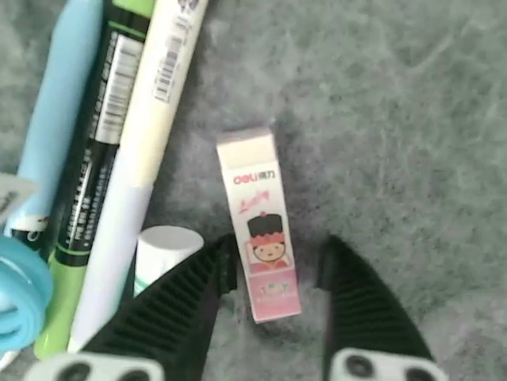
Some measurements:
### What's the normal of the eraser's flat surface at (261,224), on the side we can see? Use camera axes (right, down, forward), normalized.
x=0.04, y=0.31, z=-0.95

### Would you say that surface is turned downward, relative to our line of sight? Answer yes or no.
yes

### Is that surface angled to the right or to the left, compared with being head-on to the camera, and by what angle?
right by 4 degrees

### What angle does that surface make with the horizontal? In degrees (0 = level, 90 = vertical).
1 degree

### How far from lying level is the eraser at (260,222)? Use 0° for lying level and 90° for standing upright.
2 degrees

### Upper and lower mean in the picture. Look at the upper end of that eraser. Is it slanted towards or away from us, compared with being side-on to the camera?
towards

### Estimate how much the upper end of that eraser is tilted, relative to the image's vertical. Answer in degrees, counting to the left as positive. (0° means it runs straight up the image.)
11

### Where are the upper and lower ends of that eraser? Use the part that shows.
(242,129) and (279,319)

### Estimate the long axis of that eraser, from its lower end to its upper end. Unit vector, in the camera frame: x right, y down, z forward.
x=-0.18, y=-0.93, z=-0.32

